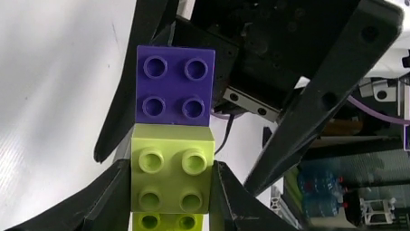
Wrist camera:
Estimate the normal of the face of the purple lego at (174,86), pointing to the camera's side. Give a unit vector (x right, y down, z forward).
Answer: [0.11, 0.15, -0.98]
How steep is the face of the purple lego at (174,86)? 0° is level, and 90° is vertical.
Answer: 60°
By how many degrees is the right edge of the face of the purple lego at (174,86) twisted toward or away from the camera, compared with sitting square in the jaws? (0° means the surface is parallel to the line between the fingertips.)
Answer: away from the camera by 3°
